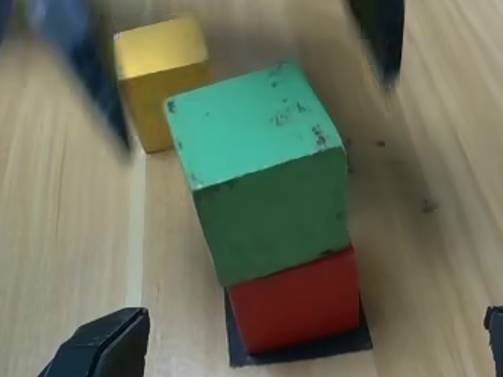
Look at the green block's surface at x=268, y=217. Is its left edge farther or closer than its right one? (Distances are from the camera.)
Closer.
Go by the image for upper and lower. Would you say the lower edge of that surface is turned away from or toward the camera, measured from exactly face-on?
Away.
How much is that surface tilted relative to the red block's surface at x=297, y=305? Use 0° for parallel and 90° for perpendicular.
5°.
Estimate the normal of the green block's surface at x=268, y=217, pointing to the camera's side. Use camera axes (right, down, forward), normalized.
(0.24, 0.60, -0.76)
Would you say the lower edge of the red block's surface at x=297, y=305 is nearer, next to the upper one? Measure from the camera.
No.
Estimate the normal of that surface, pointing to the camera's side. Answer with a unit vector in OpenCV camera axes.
(0.16, 0.61, -0.77)
